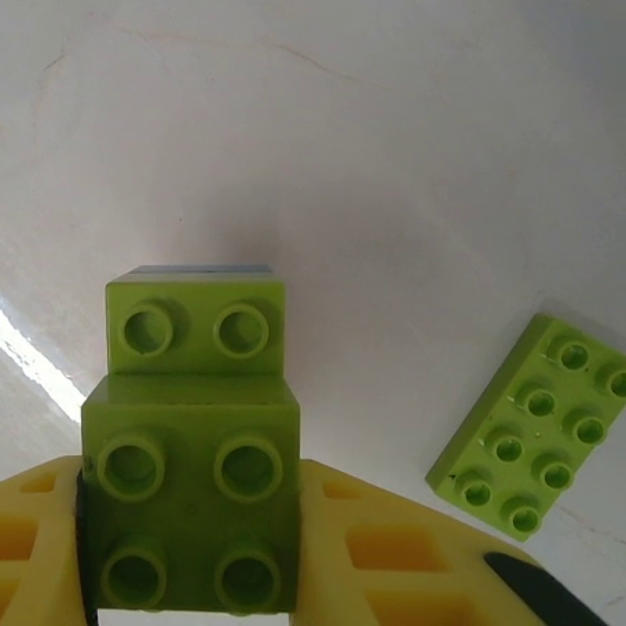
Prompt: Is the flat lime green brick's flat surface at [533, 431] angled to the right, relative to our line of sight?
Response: Yep.

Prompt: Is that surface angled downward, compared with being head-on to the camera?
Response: Yep.

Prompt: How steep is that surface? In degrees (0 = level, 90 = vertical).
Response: 3 degrees.

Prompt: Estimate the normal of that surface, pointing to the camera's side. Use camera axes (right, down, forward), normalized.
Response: x=0.11, y=0.14, z=-0.99

